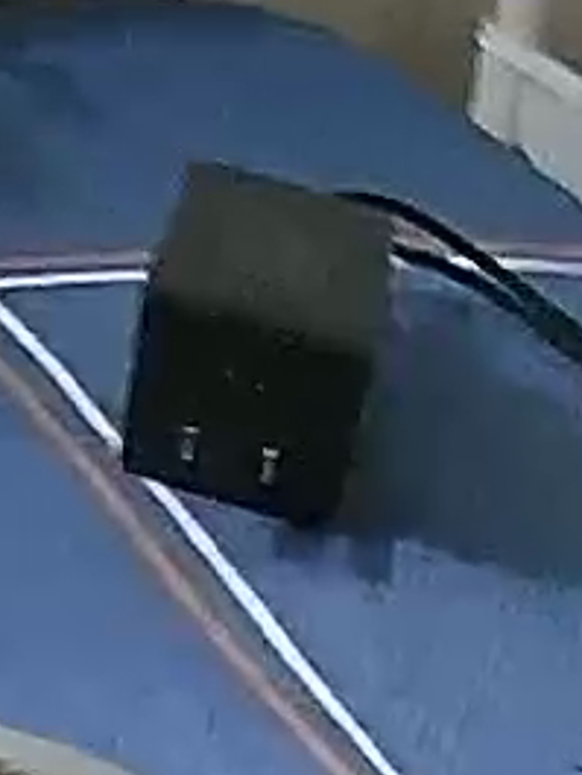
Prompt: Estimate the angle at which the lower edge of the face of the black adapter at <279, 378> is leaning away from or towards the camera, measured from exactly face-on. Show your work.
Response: Normal (right, down, forward): (-0.07, 0.43, -0.90)
Result: 25° away

